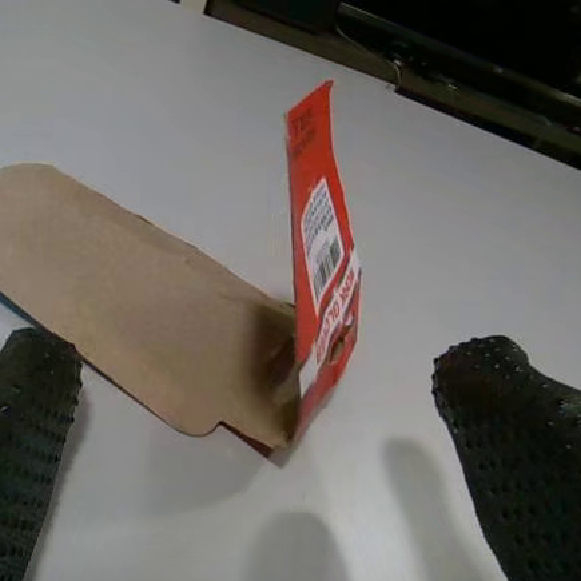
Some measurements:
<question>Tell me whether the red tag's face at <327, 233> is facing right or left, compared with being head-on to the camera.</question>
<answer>right</answer>
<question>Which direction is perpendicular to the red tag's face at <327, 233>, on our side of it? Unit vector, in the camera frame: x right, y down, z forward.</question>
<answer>x=0.92, y=-0.01, z=-0.39</answer>
